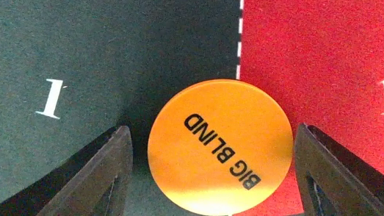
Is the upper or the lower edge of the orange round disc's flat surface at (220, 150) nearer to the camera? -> Upper.
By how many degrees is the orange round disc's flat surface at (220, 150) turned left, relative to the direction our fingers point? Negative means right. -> -5
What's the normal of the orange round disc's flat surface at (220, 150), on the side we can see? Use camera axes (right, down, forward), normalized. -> [0.02, 0.38, -0.92]
